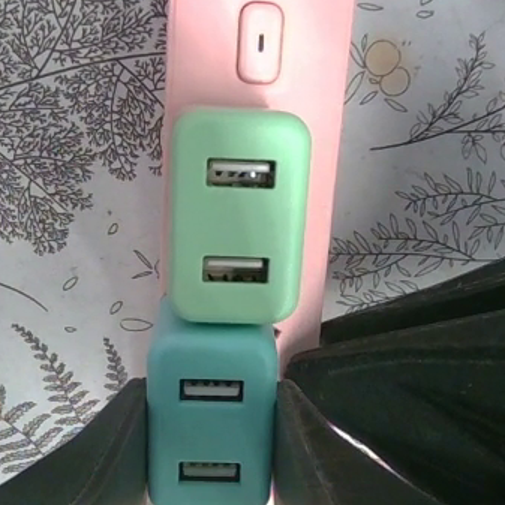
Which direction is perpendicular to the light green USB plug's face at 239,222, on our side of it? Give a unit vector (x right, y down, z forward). [0.08, 0.21, -0.97]
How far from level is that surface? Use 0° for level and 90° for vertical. 2 degrees
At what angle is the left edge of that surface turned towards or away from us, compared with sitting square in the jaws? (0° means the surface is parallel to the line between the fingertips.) towards us by 2 degrees
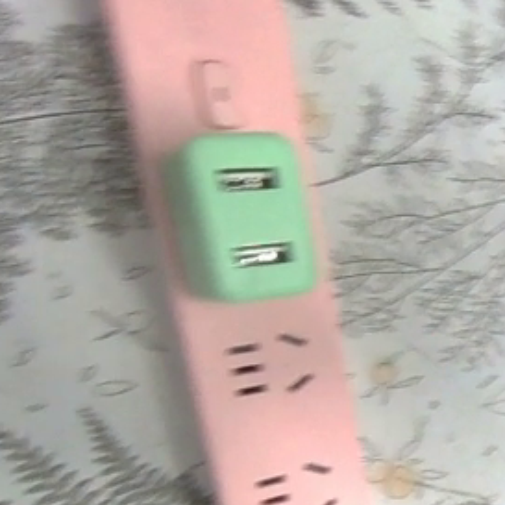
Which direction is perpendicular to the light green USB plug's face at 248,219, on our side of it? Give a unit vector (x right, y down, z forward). [0.26, -0.03, -0.97]
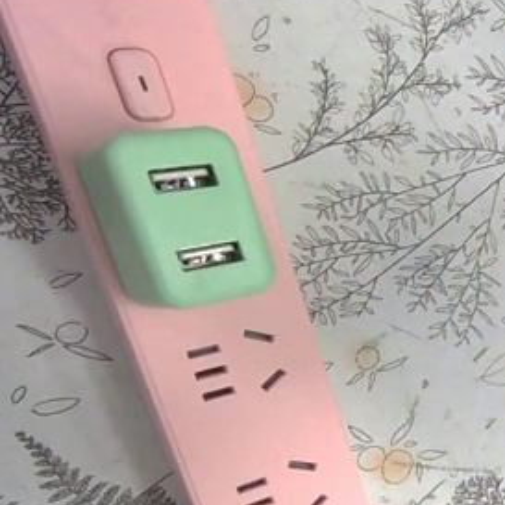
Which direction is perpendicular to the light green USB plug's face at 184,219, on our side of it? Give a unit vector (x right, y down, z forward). [0.26, -0.02, -0.97]
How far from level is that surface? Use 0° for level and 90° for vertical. 2 degrees
